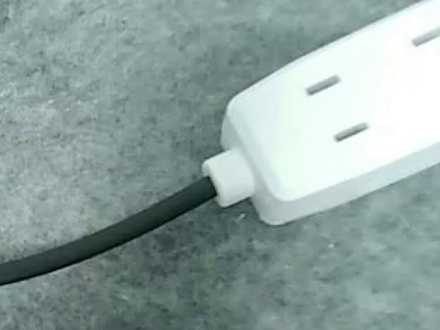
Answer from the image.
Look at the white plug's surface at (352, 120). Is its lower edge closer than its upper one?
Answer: yes
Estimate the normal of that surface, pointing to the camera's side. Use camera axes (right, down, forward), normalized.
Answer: [0.06, -0.31, -0.95]
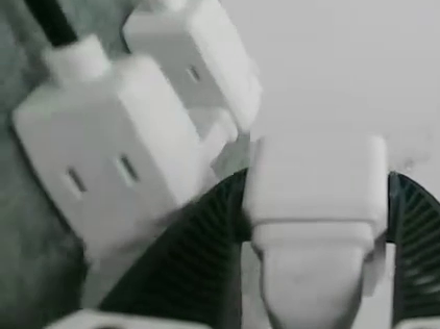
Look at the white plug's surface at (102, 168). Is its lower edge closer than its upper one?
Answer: no
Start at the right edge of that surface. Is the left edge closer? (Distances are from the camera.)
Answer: no
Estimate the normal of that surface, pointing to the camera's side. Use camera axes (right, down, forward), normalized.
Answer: [-0.20, 0.61, -0.77]
